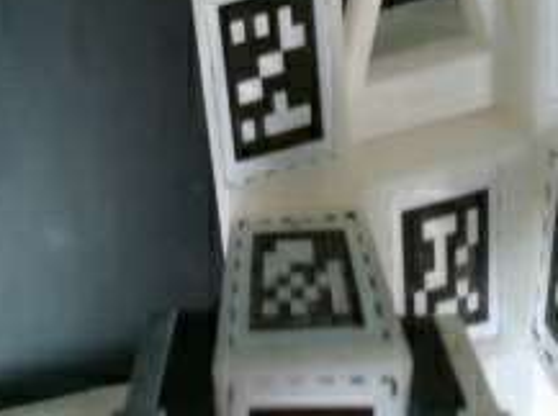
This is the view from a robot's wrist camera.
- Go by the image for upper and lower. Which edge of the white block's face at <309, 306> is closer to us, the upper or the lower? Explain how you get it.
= Normal (right, down, forward): x=-0.03, y=-0.88, z=-0.48
Result: lower
